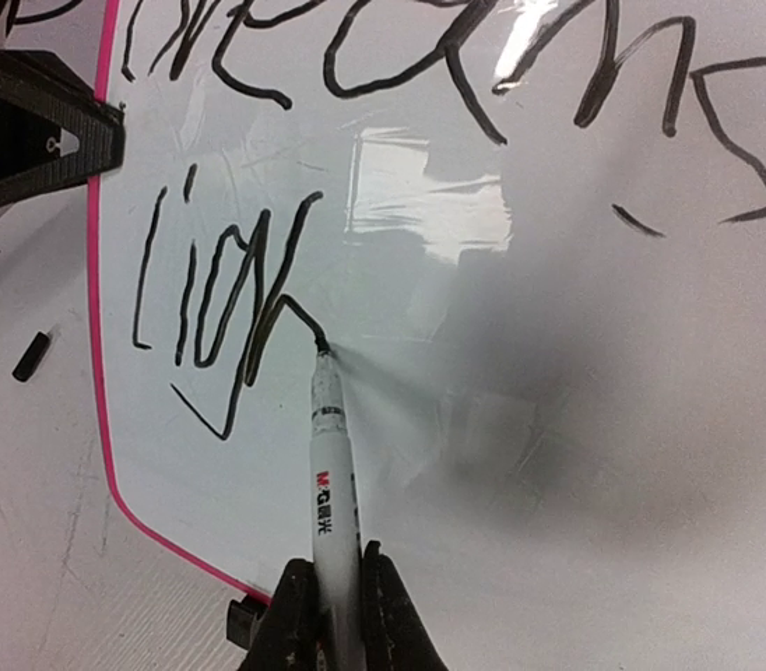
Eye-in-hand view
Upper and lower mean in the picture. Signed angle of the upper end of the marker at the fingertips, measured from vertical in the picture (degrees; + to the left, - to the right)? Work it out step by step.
Ends: upper <323, 341>; lower <347, 670>
Result: 4
